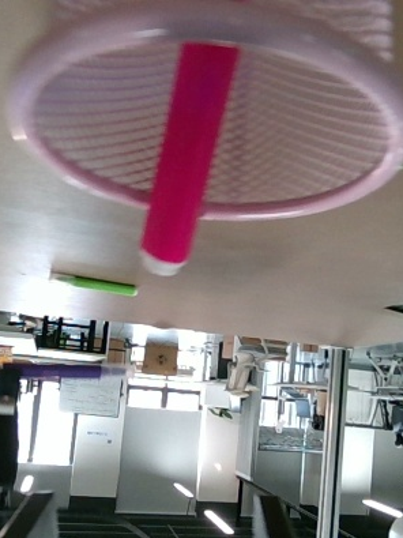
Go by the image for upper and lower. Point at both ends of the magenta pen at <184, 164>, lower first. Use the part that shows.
<159, 275> and <212, 40>
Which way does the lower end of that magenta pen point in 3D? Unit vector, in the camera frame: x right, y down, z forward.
(-0.24, 0.89, 0.38)
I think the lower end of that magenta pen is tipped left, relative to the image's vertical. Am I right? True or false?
true
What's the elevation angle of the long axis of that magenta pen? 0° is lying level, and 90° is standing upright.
53°
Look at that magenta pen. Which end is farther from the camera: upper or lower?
lower
